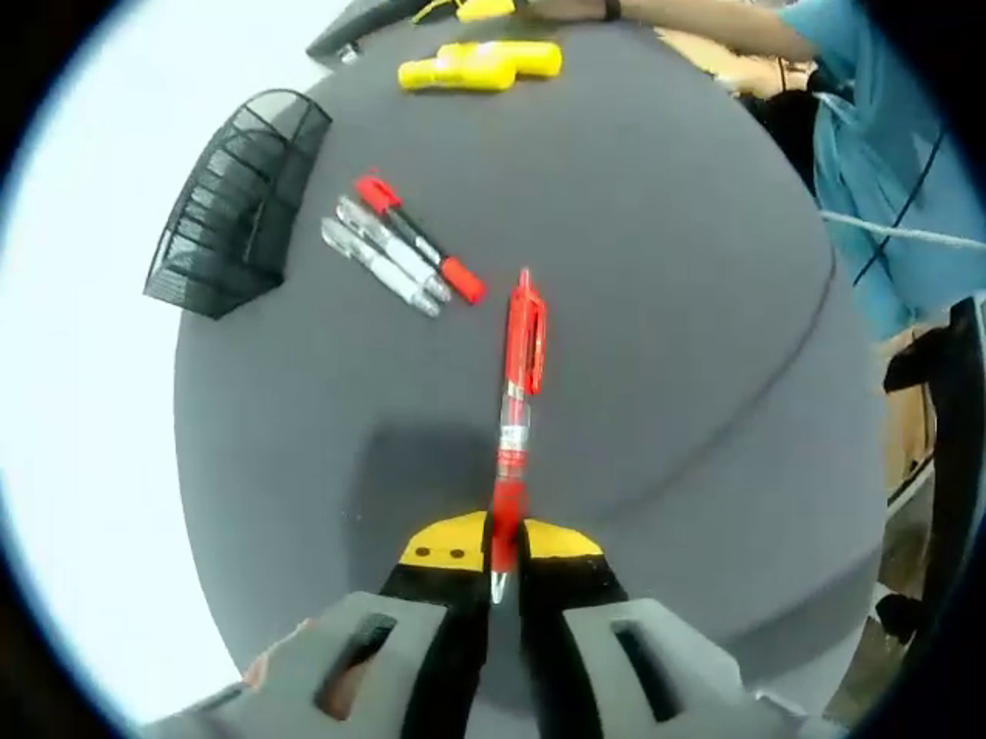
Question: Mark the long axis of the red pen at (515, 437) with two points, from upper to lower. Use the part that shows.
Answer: (529, 268) and (497, 603)

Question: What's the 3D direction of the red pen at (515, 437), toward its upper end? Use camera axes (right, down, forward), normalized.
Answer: [0.10, -0.98, 0.16]

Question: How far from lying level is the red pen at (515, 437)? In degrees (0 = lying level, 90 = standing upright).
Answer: 1°

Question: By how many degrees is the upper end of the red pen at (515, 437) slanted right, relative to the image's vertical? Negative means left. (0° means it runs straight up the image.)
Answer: 5

